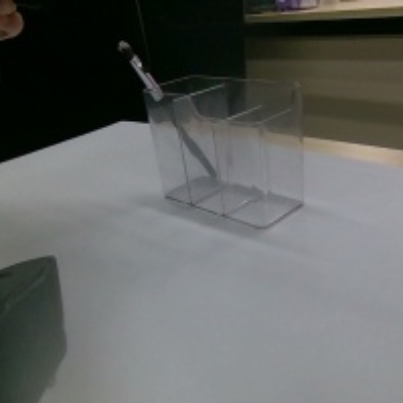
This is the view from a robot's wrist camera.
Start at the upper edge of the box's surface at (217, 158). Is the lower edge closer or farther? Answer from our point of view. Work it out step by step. Normal (right, down, forward): (-0.71, 0.40, -0.59)
Result: Farther.
